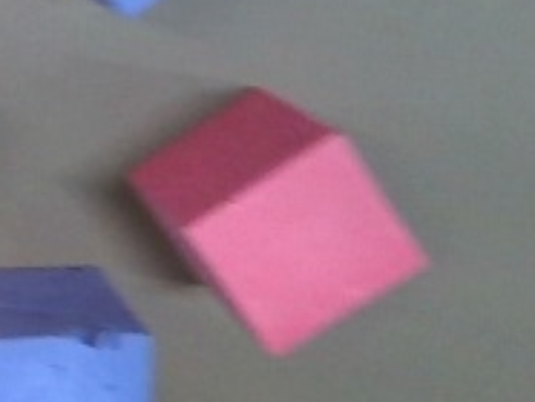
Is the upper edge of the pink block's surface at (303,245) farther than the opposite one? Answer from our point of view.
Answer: no
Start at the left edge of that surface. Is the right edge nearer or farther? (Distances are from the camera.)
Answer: farther
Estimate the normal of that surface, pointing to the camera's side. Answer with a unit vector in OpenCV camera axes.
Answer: (0.39, 0.35, -0.85)
